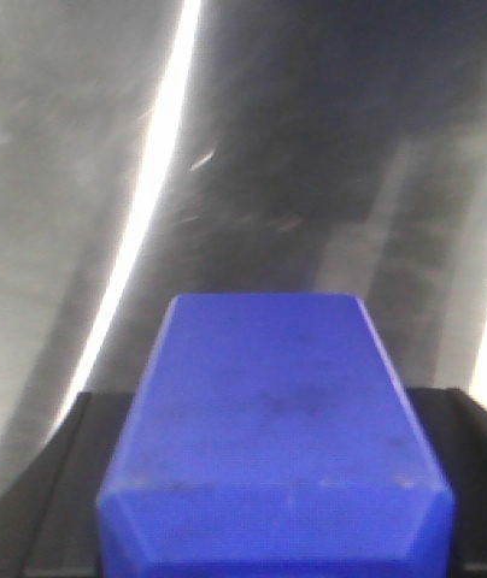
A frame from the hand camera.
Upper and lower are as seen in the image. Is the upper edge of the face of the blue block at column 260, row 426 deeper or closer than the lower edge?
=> Deeper.
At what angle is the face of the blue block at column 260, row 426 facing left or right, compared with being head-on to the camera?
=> Left by 3°.
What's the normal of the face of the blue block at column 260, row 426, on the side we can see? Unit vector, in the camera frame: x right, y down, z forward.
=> [-0.05, -0.90, -0.43]
